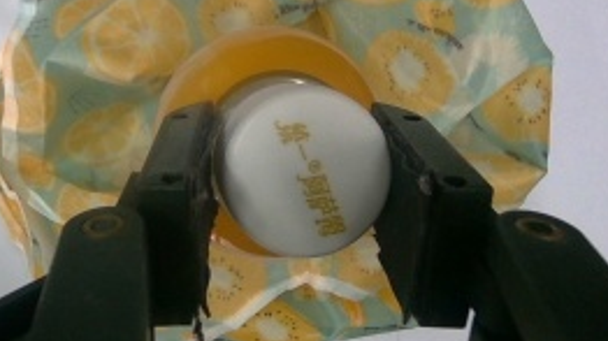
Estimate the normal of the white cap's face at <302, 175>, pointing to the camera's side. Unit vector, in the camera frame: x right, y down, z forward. [0.18, 0.07, -0.98]
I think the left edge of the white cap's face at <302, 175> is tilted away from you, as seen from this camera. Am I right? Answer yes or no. No.
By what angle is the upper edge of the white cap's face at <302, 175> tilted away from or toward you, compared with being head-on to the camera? 5 degrees toward.
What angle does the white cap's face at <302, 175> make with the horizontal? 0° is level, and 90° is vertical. 7 degrees.
